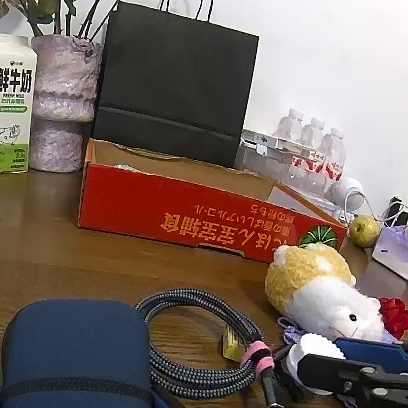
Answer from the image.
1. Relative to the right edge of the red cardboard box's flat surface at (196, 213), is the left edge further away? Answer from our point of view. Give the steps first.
Normal (right, down, forward): [0.24, 0.32, -0.91]
Result: no
